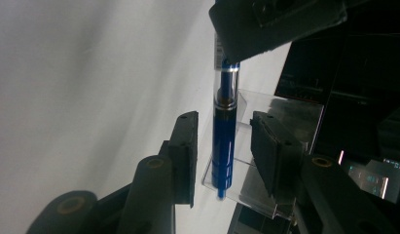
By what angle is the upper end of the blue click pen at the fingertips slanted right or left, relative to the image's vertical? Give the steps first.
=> Ends: upper (229, 36); lower (220, 199)
Result: 3 degrees right.
